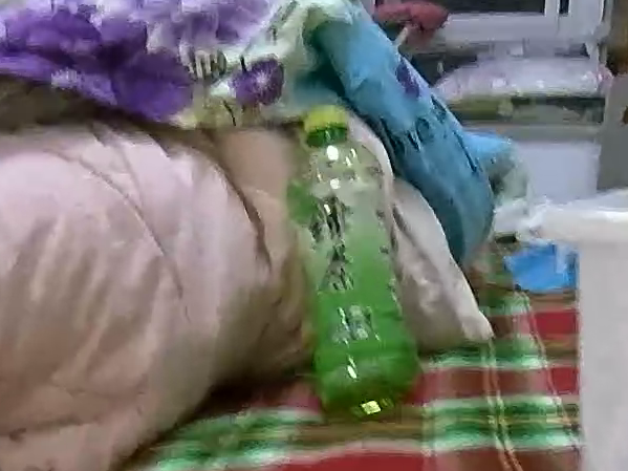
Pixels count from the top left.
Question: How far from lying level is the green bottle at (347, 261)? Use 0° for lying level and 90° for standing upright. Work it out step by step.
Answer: Ends: upper (328, 106); lower (375, 416)
Axis, lower to upper (right, down, forward): [-0.17, -0.88, 0.44]
Up: [-0.09, -0.99, -0.09]
Result: 58 degrees.

